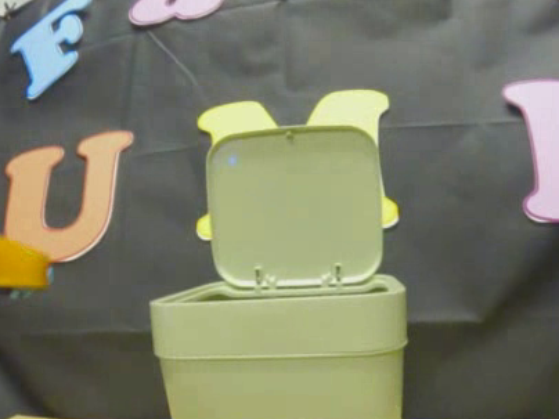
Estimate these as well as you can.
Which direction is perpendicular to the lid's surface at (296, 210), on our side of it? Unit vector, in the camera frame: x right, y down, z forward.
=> [-0.17, -0.02, -0.98]
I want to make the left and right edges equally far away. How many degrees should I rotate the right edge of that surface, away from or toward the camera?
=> Turn it away from the camera by 8°.
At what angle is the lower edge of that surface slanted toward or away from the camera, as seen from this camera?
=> Toward the camera by 1°.
